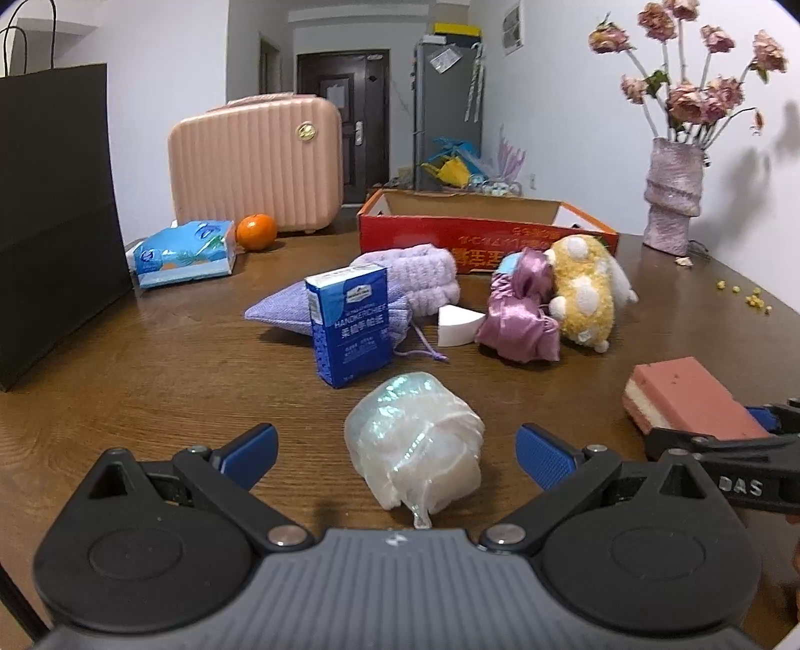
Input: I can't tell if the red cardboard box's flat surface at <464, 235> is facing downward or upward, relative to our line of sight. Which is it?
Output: down
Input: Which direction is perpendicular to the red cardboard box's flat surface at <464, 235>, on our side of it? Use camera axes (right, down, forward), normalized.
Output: (-0.06, 0.50, -0.86)
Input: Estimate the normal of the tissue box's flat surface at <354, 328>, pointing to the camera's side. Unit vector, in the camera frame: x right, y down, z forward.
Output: (0.65, 0.30, -0.70)
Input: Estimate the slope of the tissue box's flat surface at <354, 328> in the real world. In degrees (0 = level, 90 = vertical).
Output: 85°
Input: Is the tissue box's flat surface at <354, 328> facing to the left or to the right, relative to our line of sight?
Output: right
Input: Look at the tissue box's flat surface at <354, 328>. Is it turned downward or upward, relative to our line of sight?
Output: down
